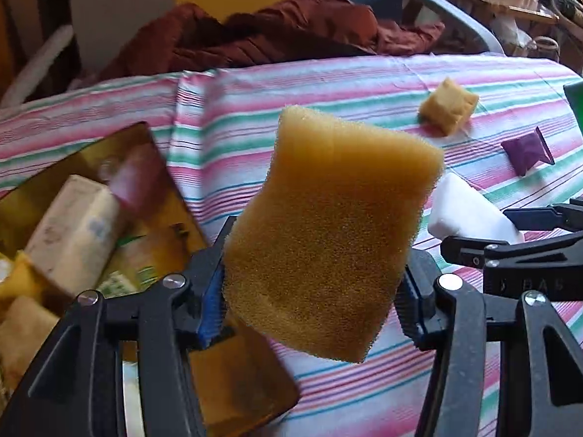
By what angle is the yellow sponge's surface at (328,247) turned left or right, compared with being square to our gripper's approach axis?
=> Left by 7°.
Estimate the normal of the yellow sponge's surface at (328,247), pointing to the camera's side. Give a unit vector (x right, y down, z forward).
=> x=-0.15, y=0.01, z=-0.99
